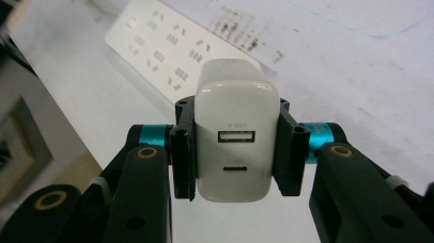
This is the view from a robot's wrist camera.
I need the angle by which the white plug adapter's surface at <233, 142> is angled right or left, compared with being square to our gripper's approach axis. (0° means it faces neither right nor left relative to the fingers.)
Left by 1 deg.

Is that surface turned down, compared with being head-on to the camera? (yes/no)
Yes.

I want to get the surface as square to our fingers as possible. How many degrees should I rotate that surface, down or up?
0 deg.

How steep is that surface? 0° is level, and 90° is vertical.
39 deg.

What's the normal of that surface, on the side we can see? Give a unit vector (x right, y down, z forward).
(0.03, 0.34, -0.94)

